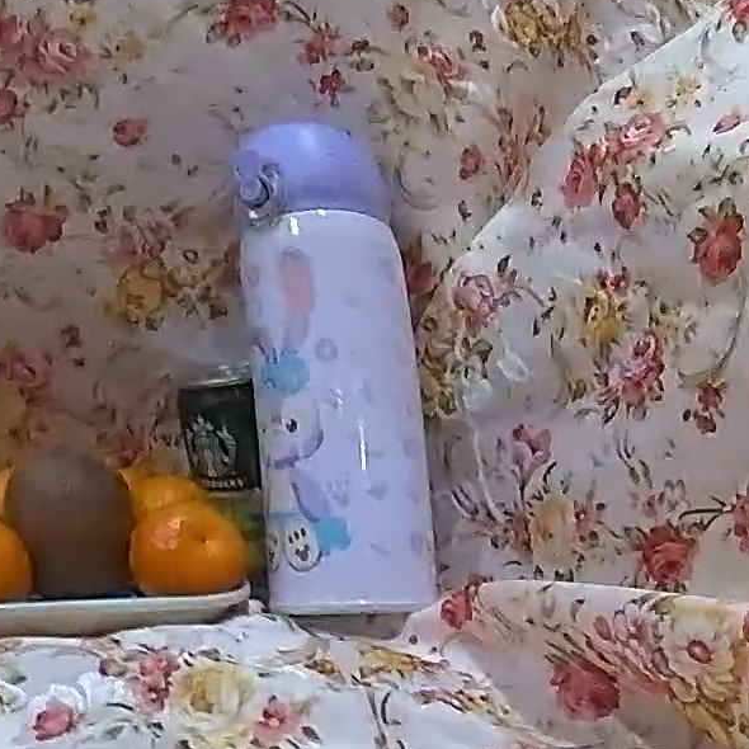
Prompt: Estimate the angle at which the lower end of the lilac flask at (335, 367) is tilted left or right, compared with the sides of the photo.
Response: right by 6 degrees

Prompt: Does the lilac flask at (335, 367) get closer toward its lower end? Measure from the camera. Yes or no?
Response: yes

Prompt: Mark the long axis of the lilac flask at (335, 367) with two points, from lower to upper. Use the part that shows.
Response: (353, 618) and (300, 120)

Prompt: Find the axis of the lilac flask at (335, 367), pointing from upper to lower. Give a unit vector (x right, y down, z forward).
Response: (0.07, 0.97, -0.23)

